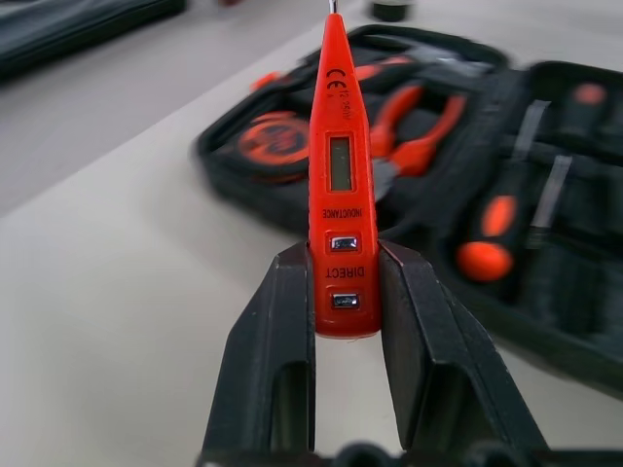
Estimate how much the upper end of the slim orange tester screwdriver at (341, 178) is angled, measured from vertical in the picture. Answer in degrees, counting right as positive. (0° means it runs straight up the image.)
-3
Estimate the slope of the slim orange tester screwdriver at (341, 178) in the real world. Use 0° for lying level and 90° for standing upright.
23 deg
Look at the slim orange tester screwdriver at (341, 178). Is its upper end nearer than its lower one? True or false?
false
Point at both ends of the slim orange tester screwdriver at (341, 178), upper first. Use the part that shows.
(332, 0) and (348, 338)
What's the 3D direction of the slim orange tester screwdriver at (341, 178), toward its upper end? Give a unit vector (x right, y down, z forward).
(-0.02, -0.95, 0.31)
